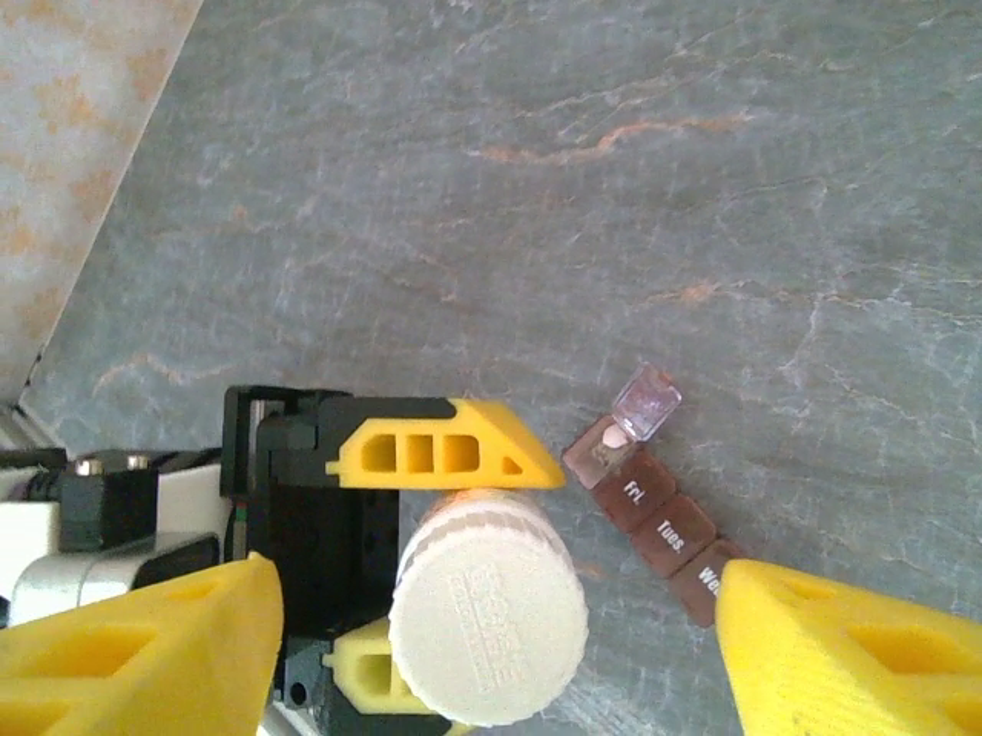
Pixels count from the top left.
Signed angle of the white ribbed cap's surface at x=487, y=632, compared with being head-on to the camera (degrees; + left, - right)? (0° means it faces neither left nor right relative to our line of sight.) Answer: 3
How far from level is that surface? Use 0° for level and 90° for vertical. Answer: 24°.
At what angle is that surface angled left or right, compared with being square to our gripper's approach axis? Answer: 2° left.
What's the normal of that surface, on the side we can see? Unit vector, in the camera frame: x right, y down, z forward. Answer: x=-0.04, y=-0.05, z=-1.00
